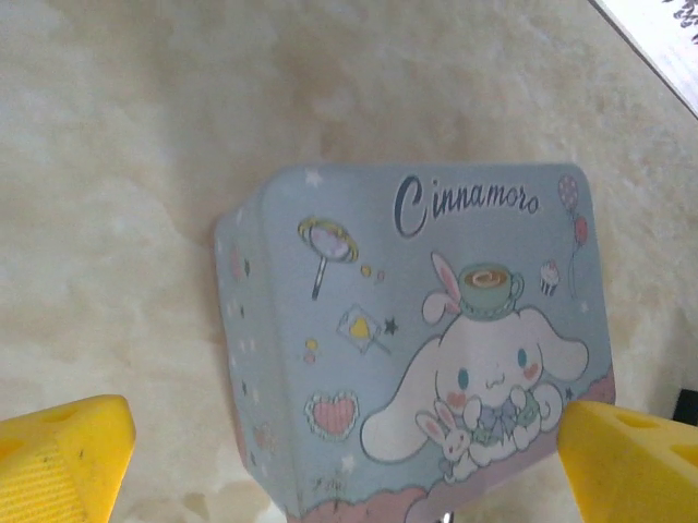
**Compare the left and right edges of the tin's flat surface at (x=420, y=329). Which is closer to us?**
The left edge.

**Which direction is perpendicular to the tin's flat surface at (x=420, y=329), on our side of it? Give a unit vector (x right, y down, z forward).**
(0.51, -0.06, -0.86)

